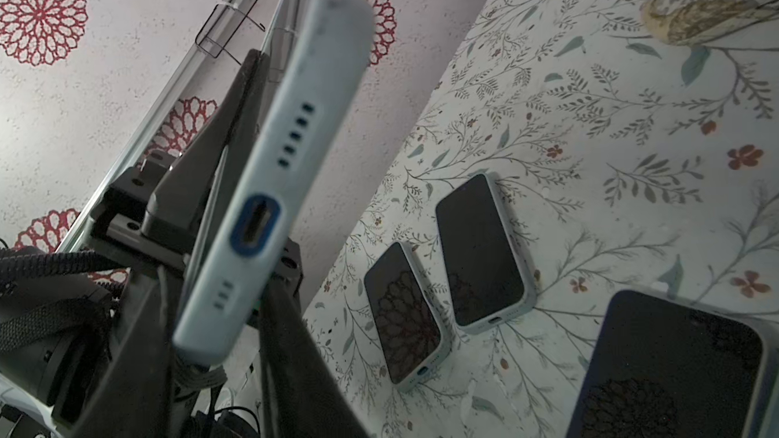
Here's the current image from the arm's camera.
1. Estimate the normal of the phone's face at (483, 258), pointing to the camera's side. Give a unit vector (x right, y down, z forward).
(-0.73, -0.48, -0.48)
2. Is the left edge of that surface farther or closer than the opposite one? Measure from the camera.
Farther.
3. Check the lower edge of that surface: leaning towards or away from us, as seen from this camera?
Towards us.
